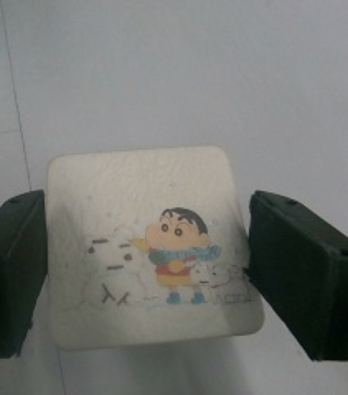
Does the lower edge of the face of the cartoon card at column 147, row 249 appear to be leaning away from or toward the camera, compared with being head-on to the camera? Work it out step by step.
Normal (right, down, forward): [0.14, -0.38, -0.91]
Result: Toward
